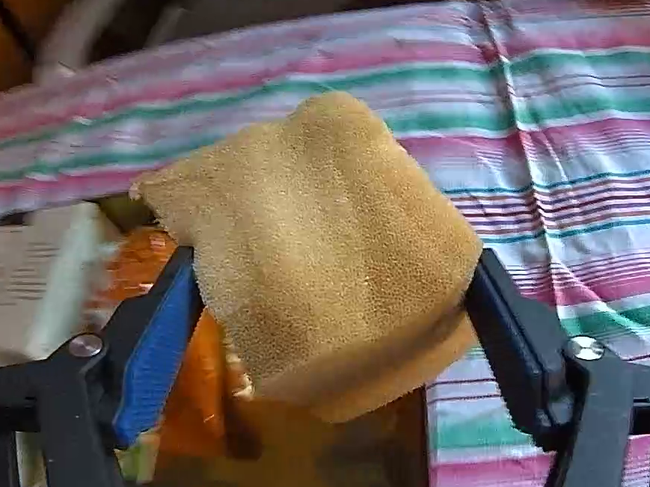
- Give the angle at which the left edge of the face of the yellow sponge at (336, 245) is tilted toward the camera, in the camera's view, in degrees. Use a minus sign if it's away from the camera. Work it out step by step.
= Normal (right, down, forward): x=-0.09, y=-0.44, z=-0.90
Result: -4
